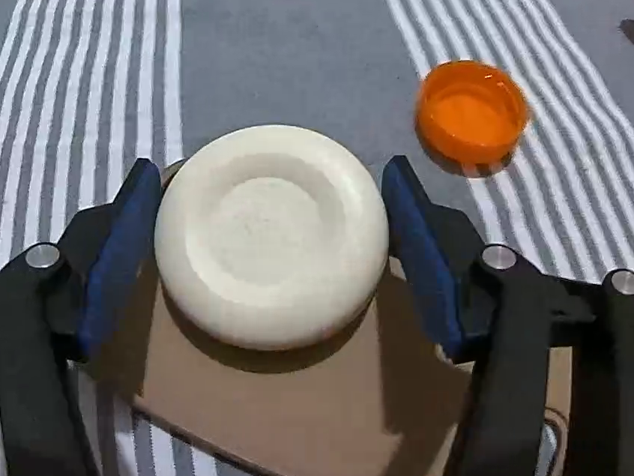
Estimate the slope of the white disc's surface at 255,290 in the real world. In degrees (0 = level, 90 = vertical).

9°

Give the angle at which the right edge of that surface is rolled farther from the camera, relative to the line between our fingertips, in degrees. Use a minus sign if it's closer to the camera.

-7

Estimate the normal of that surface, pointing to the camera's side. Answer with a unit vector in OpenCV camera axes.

(-0.01, -0.21, -0.98)

